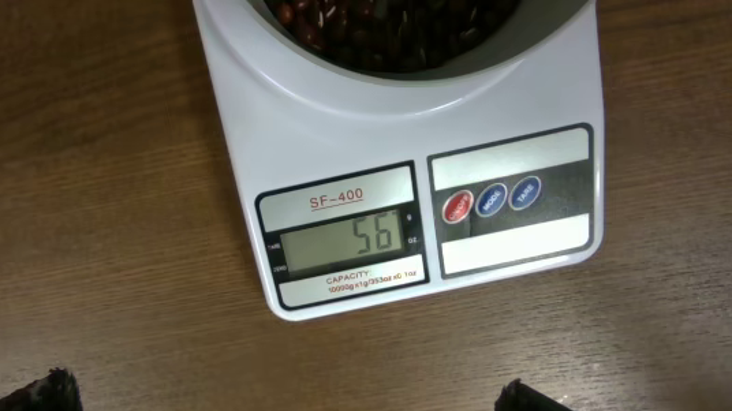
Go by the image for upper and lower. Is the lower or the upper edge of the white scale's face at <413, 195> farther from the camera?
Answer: the lower edge
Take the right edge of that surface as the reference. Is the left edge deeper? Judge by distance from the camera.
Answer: no
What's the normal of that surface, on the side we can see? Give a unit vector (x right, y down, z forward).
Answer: [0.16, 0.22, -0.96]
